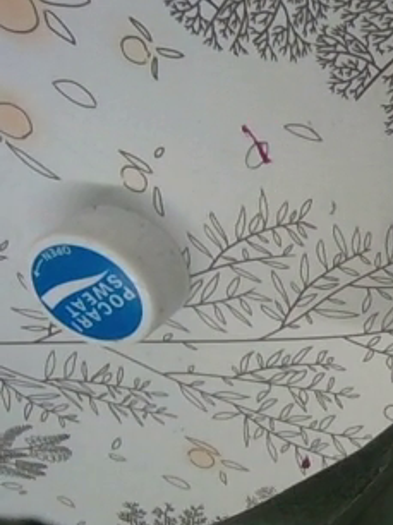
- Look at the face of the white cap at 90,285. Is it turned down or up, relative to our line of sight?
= Down
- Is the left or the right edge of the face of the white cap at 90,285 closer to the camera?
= Right
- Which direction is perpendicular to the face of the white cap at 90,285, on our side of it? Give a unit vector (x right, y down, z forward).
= (-0.47, 0.44, -0.77)
